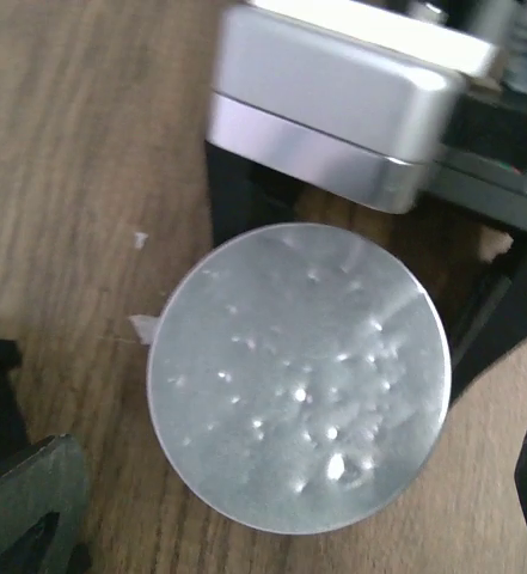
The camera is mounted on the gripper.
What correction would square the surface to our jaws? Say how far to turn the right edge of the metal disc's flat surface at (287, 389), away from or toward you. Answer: turn it away from me by 8 deg
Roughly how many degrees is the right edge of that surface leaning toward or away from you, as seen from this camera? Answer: toward me by 9 deg
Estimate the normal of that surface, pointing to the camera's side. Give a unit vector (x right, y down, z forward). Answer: (-0.21, -0.27, -0.94)
